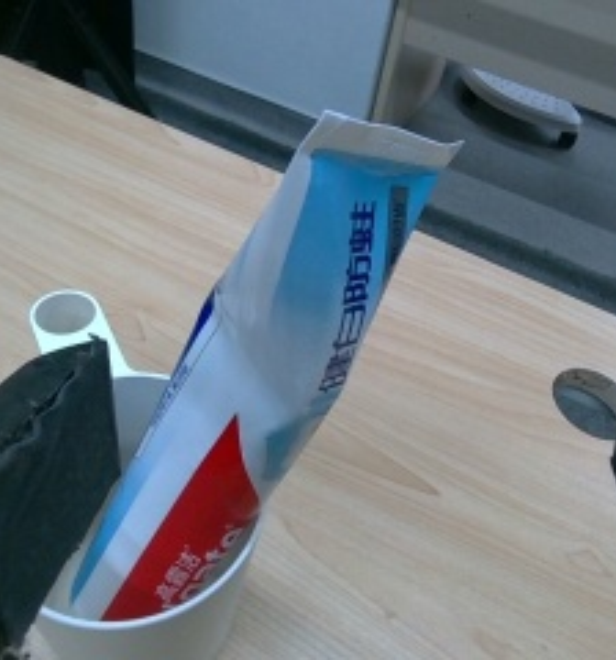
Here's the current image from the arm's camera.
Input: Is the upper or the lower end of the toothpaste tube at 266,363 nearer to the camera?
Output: upper
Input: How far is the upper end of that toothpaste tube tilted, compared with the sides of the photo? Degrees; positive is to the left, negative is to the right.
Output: -29
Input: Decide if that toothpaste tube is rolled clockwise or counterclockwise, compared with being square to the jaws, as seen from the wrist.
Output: CW
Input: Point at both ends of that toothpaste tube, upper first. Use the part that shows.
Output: 405,113 and 116,634
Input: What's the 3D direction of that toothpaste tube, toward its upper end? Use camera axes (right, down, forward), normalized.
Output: [0.47, -0.83, -0.30]
